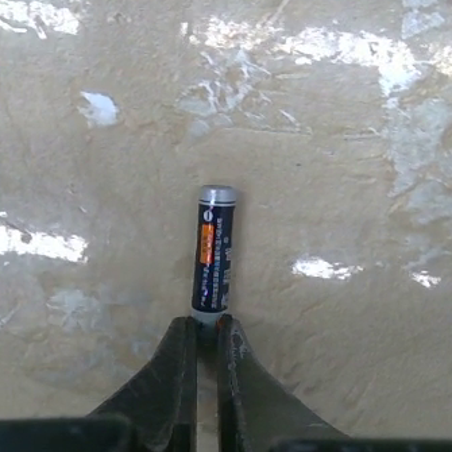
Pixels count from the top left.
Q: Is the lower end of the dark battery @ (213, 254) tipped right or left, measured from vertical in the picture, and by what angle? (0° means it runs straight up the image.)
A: 4 degrees left
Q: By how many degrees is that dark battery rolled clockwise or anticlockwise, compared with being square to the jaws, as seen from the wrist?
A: 4 degrees clockwise
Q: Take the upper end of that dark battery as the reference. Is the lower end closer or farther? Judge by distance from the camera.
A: Farther
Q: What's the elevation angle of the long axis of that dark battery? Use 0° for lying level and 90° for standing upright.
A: 2 degrees
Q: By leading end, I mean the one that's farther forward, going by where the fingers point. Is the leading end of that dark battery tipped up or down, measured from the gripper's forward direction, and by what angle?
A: 56 degrees up
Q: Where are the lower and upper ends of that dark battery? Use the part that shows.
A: (209, 323) and (217, 185)
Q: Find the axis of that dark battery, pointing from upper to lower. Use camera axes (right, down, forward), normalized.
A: x=-0.07, y=0.98, z=0.20
